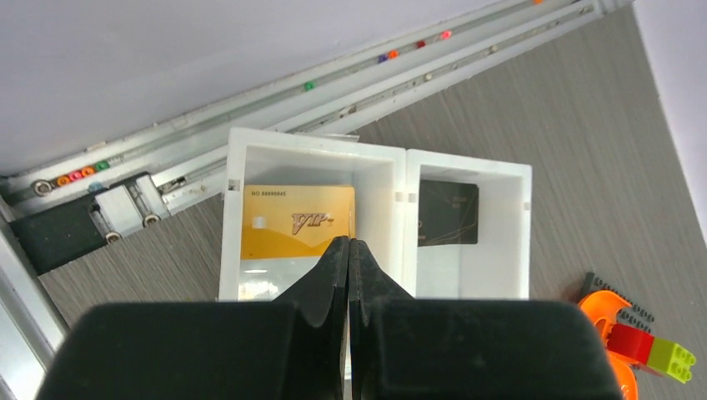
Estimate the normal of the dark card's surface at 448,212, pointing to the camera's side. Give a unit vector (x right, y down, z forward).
(0.35, -0.04, -0.94)
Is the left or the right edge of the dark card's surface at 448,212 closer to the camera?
left
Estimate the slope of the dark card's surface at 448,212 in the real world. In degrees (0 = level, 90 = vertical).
1°
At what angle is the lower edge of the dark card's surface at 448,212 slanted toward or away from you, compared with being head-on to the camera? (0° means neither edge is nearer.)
0°
